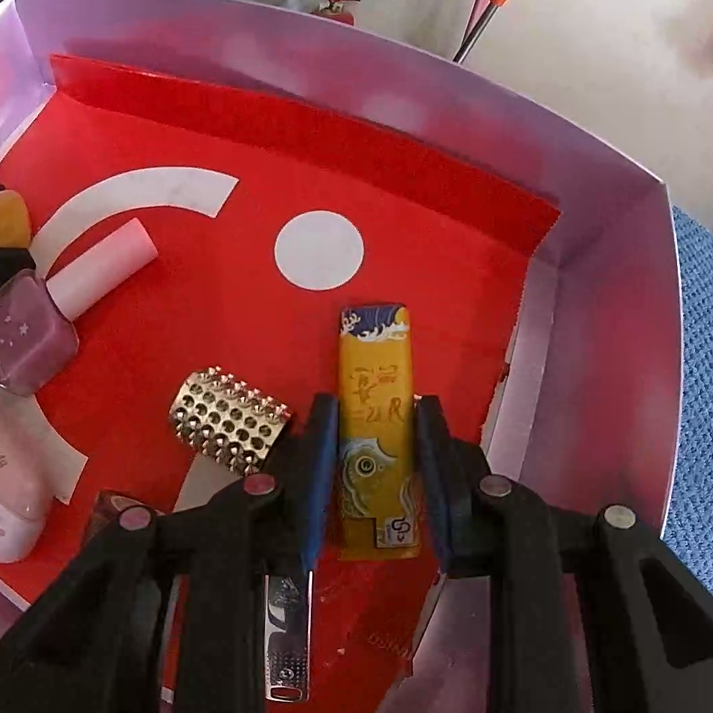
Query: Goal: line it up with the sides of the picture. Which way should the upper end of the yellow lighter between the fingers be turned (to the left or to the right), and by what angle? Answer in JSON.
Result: {"turn": "right", "degrees": 2}
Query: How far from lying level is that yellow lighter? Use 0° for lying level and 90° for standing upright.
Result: 2°
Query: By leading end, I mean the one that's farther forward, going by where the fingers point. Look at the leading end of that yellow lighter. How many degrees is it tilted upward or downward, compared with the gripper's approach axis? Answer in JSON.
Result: {"direction": "up", "degrees": 50}
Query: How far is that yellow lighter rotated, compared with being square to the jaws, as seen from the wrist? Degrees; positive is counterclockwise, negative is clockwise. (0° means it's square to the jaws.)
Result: 2
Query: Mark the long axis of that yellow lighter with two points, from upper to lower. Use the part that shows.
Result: [371, 305] and [380, 559]
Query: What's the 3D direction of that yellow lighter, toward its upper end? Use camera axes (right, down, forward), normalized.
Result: x=-0.02, y=-0.95, z=0.30
